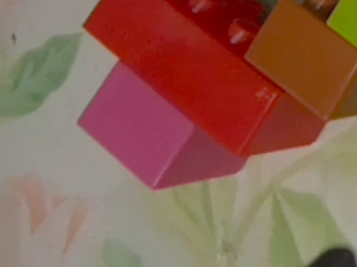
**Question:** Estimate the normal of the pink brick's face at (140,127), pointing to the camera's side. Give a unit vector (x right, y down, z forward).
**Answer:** (-0.71, 0.10, -0.70)

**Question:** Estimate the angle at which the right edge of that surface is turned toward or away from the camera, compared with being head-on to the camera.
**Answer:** 47° toward the camera

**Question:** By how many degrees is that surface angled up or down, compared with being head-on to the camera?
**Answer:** 7° down

